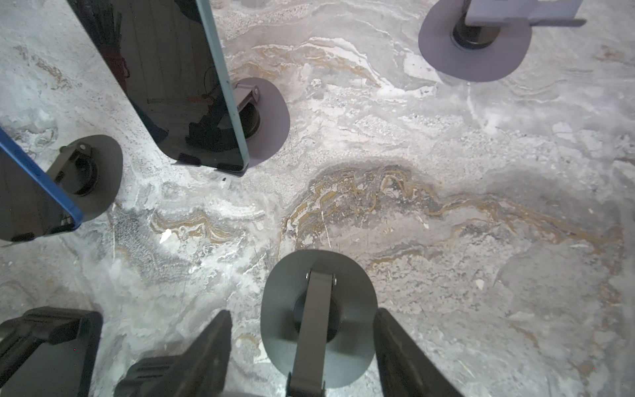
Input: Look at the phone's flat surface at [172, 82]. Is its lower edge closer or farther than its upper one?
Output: Farther
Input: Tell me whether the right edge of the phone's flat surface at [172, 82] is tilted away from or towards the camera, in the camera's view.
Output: Towards
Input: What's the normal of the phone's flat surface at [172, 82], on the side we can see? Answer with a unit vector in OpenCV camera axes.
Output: x=-0.22, y=0.75, z=-0.62
